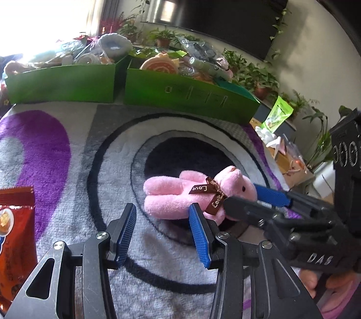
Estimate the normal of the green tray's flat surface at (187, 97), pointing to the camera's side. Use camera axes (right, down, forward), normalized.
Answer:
x=0.17, y=0.76, z=-0.62
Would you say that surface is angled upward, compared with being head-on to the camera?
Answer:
no
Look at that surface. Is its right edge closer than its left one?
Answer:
no
